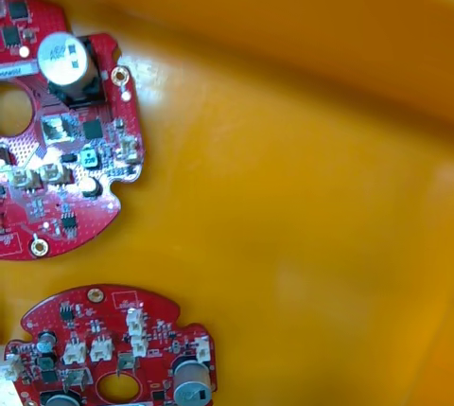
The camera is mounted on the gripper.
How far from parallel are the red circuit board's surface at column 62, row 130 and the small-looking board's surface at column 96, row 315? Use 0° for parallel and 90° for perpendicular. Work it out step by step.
Normal (right, down, forward): [0.11, -0.07, -0.99]
Other normal: [0.13, 0.26, -0.96]
Result: 19°.
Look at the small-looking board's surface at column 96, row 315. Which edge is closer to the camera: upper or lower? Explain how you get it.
Normal (right, down, forward): [0.13, 0.26, -0.96]
Result: Upper.
